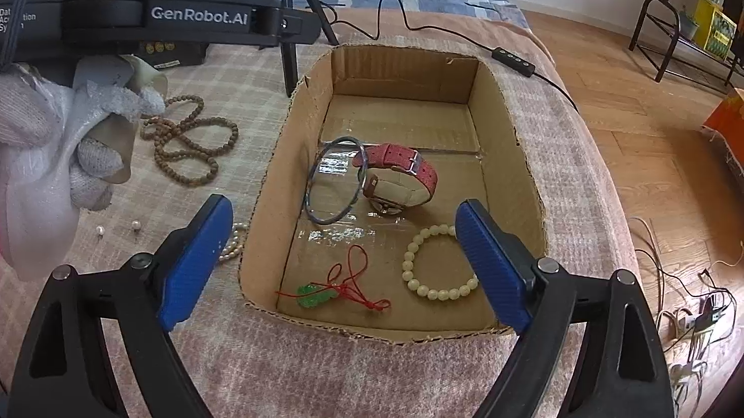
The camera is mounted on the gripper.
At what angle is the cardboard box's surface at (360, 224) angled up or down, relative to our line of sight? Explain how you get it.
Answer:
Normal (right, down, forward): x=0.03, y=-0.53, z=-0.85
Result: up by 29 degrees
